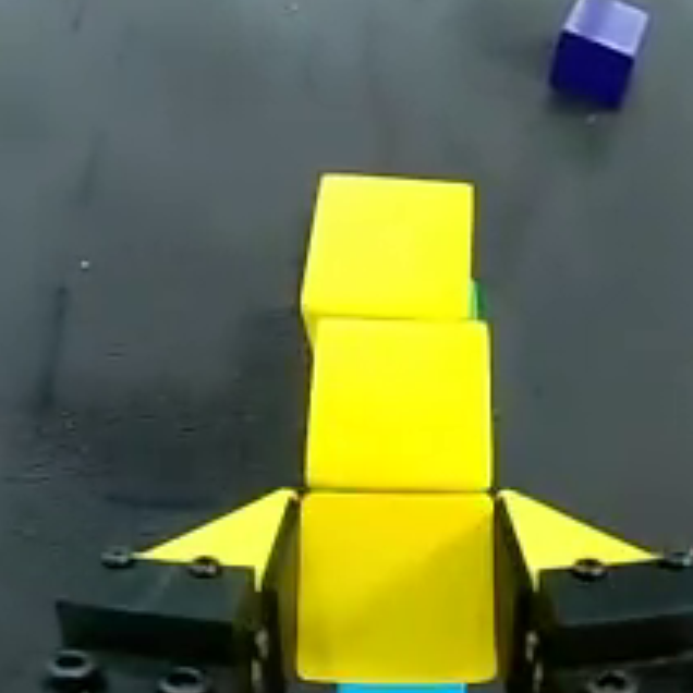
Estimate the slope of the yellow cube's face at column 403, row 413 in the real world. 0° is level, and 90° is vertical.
2°
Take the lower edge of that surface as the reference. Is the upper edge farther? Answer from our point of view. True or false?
true
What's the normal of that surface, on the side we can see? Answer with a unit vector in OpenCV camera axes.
[-0.02, -0.37, -0.93]
